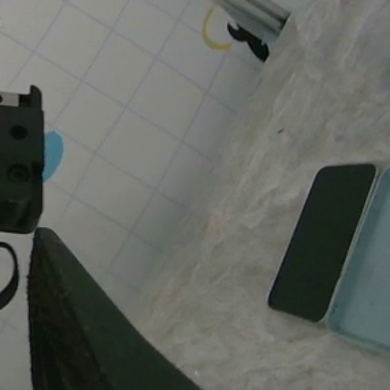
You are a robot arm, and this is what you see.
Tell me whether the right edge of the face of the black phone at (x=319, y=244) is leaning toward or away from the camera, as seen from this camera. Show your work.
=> Normal (right, down, forward): (-0.77, -0.48, -0.43)
Result: Toward
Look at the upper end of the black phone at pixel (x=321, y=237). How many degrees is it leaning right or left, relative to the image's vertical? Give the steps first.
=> Ends: upper (x=351, y=157); lower (x=291, y=318)
Result: Right by 21°
